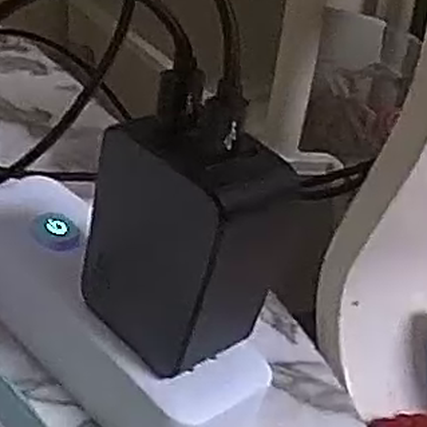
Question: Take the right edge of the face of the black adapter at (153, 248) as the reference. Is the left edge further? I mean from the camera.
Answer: Yes

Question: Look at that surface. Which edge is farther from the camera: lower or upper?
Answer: Lower

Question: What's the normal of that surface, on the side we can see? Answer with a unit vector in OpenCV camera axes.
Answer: (-0.60, 0.30, -0.74)

